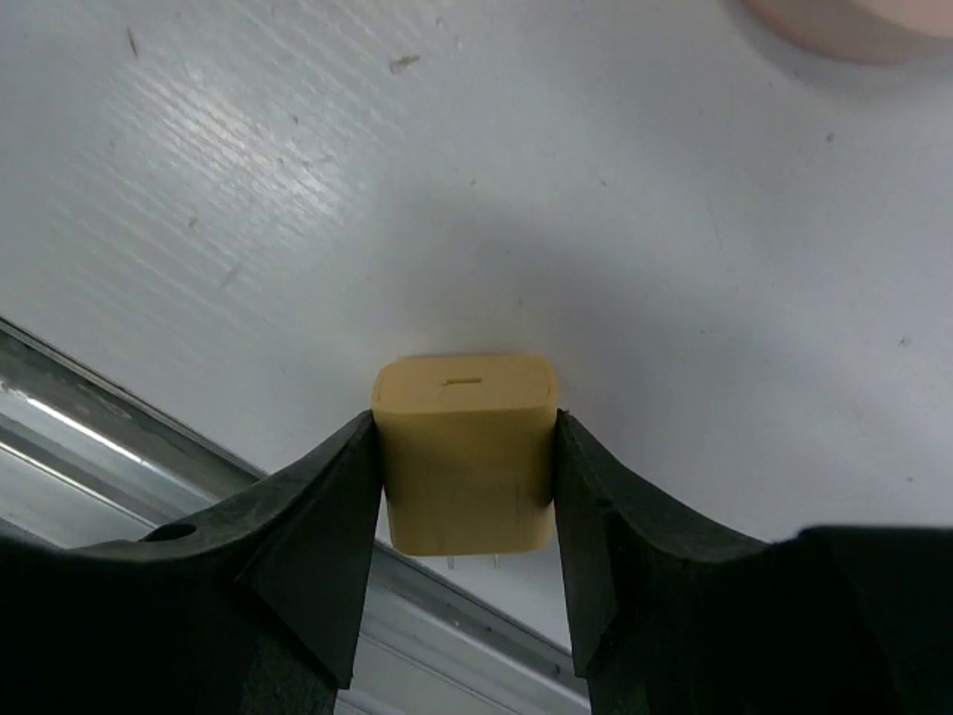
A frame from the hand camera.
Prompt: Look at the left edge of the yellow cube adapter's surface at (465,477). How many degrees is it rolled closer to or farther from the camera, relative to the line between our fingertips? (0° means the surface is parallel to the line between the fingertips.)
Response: Closer to the camera by 1°

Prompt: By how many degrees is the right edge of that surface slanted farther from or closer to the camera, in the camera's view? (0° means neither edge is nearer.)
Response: Closer to the camera by 3°

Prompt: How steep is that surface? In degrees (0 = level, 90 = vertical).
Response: 3°

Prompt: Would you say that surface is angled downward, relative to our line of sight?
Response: Yes

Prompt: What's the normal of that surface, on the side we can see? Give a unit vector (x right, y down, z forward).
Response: x=-0.02, y=0.38, z=-0.92

